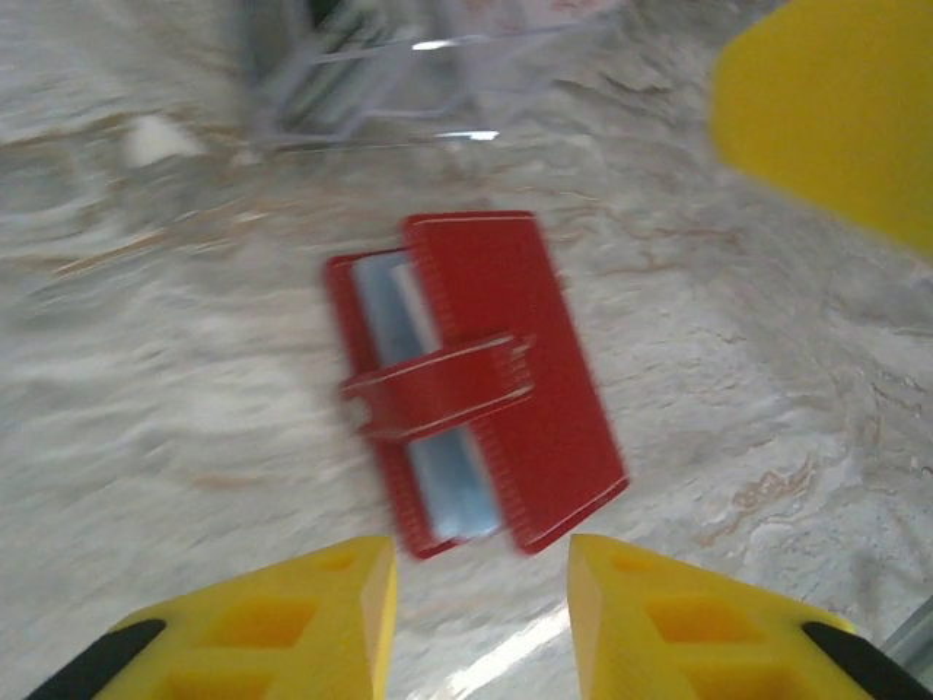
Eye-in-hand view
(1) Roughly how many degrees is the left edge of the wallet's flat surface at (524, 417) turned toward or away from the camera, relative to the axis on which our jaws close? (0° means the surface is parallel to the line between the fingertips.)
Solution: 41 deg toward
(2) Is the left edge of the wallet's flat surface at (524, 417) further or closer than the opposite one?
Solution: closer
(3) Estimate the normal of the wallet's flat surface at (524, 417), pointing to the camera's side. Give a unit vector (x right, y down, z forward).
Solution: x=0.63, y=-0.28, z=-0.72
